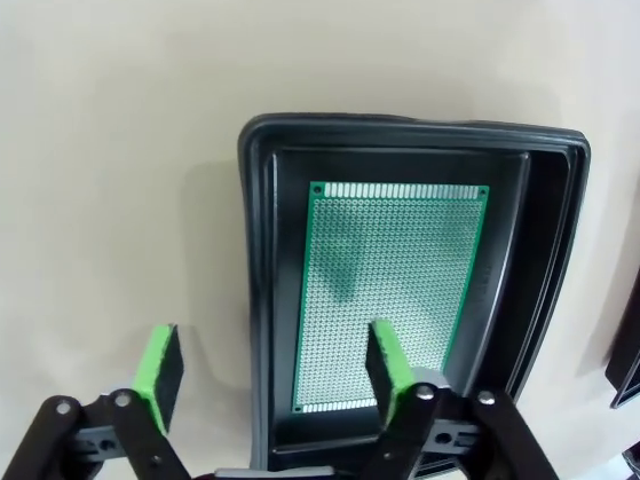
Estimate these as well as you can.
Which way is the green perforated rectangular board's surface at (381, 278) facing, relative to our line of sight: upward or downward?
down

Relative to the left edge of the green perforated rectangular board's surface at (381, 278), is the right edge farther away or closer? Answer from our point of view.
farther away

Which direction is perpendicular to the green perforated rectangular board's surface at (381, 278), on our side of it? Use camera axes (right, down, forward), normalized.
[0.20, 0.41, -0.89]

